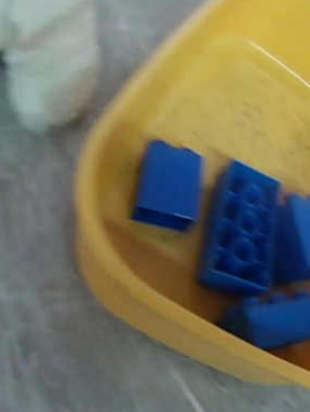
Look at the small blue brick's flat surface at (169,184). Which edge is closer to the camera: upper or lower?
lower
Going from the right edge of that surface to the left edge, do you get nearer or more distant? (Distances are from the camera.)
nearer
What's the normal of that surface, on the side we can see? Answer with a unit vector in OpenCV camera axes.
[0.30, -0.42, -0.85]
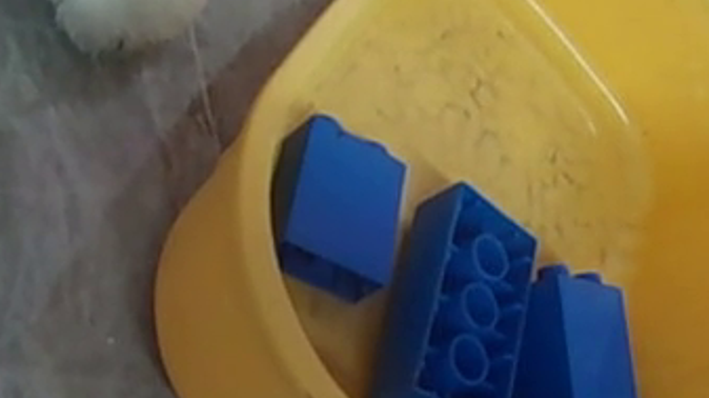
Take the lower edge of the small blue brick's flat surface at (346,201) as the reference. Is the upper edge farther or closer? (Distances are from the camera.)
farther
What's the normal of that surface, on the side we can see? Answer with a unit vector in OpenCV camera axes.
[0.57, -0.37, -0.73]
